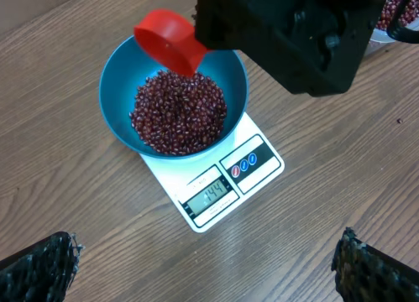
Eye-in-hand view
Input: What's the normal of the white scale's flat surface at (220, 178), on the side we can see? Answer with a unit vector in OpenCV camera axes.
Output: (0.07, -0.18, -0.98)
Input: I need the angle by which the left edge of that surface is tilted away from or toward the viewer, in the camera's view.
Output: Toward by 7 degrees
